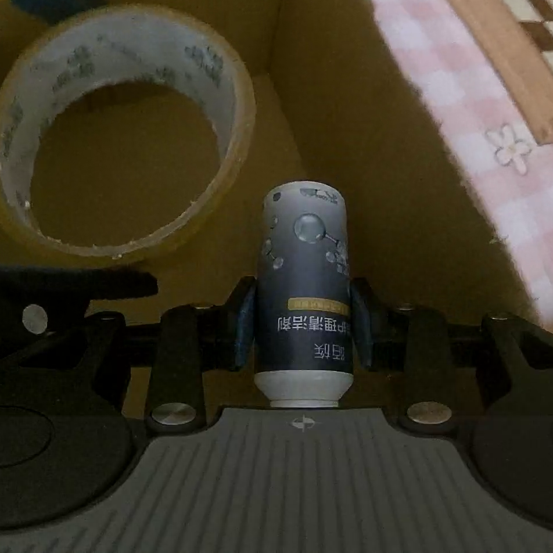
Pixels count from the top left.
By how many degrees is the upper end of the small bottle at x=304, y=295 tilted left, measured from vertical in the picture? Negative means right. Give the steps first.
Ends: upper x=302, y=181; lower x=305, y=408
Result: 1
